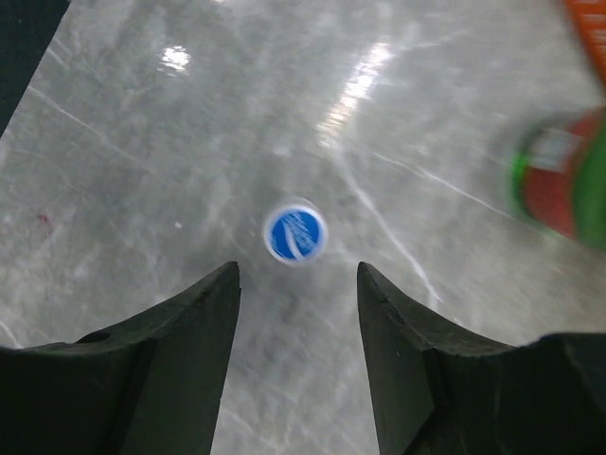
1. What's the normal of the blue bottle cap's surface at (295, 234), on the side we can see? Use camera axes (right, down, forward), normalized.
[0.17, 0.26, -0.95]
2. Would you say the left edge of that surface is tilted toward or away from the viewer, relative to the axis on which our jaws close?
Toward the viewer
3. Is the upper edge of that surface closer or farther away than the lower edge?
Closer
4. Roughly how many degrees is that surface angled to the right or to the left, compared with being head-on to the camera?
To the right by 9 deg
